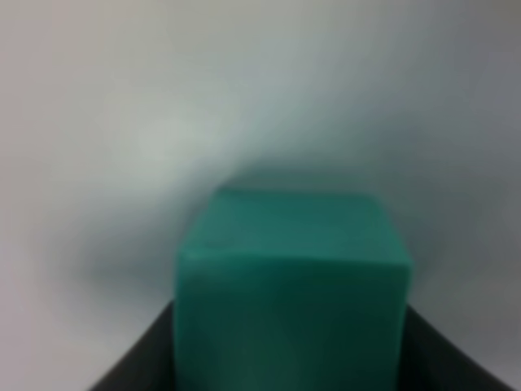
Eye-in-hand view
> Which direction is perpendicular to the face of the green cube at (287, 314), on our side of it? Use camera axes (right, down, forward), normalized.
x=-0.04, y=0.25, z=-0.97
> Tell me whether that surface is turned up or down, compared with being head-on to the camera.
Down.
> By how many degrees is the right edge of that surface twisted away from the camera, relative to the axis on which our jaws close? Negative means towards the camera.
-4
